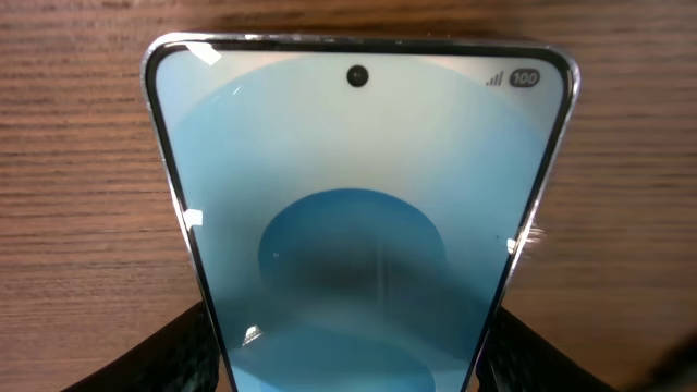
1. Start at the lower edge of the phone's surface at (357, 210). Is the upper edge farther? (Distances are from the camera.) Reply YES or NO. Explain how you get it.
Normal (right, down, forward): x=-0.01, y=0.45, z=-0.89
Result: NO
